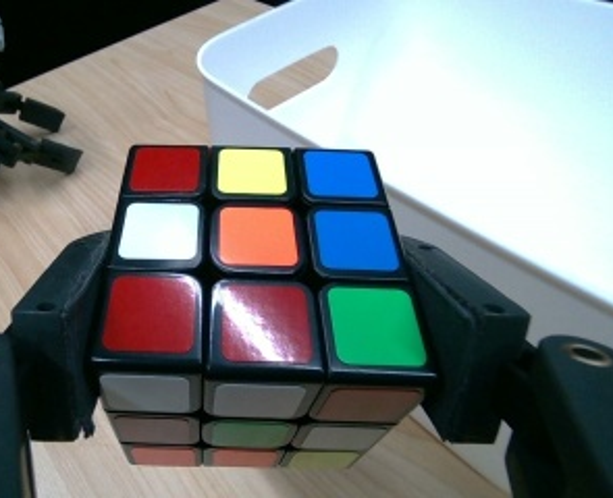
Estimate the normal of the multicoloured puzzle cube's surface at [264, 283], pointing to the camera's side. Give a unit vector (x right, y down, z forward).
x=0.18, y=-0.58, z=-0.79
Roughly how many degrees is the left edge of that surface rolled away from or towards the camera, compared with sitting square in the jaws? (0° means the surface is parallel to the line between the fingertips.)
0°.
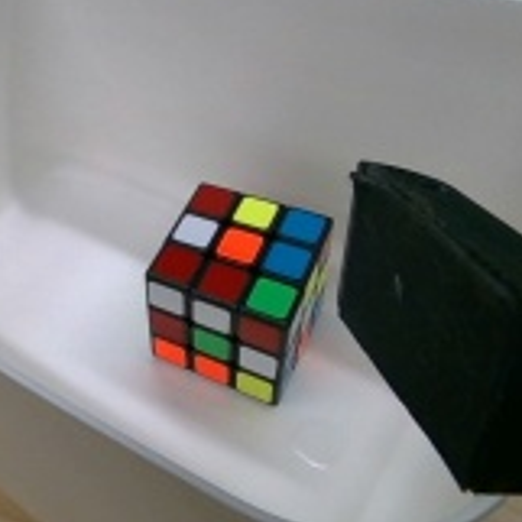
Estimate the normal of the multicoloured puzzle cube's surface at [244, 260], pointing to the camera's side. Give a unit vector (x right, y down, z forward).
x=0.04, y=-0.62, z=-0.78
